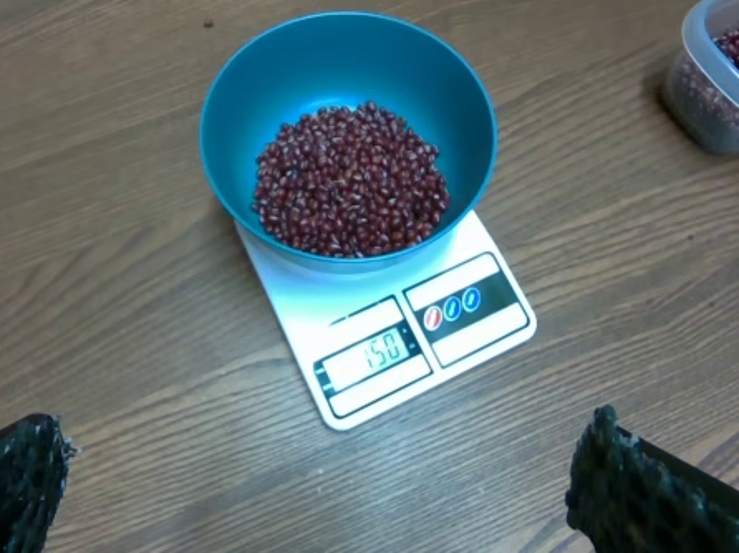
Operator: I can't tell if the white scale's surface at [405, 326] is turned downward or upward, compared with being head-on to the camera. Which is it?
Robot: Upward.
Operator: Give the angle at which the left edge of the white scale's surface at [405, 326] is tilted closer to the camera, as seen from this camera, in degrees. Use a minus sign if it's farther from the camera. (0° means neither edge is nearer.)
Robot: 10
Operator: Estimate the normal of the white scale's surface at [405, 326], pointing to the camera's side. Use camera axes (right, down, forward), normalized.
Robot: [0.11, -0.25, -0.96]
